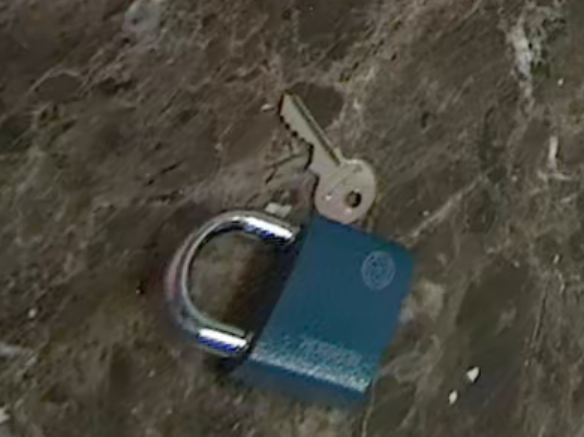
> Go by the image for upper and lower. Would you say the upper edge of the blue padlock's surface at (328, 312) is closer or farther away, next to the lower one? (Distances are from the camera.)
Farther away.
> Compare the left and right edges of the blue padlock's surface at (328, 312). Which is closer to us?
Left.
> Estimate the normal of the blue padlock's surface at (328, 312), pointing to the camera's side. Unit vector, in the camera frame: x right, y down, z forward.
[0.45, -0.28, -0.85]
